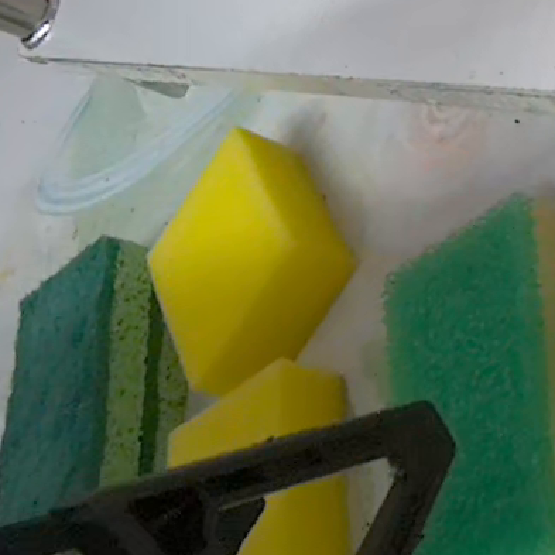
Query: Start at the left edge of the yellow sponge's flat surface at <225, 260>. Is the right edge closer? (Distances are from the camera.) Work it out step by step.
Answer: Normal (right, down, forward): (-0.83, -0.25, -0.50)
Result: yes
